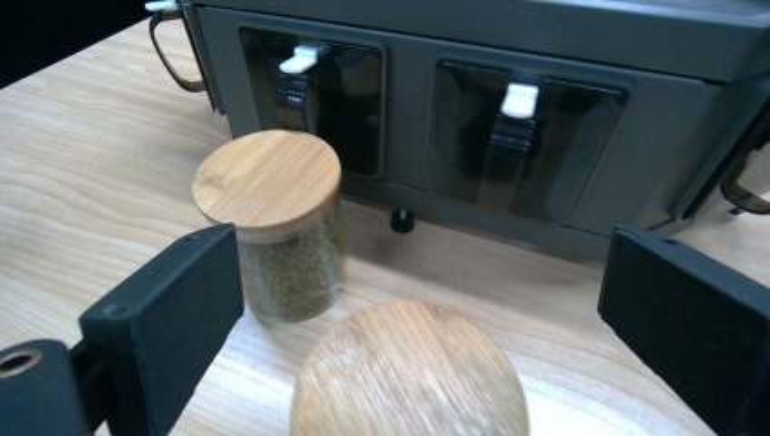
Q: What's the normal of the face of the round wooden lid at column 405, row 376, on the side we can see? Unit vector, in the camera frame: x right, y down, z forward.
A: (0.00, -0.67, -0.74)
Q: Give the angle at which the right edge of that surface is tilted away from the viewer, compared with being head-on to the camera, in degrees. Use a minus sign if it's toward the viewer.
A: 3
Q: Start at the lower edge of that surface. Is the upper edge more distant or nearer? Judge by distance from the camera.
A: More distant.
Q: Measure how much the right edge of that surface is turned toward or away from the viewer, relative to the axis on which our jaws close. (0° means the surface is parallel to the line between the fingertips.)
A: 1 degree toward the viewer.
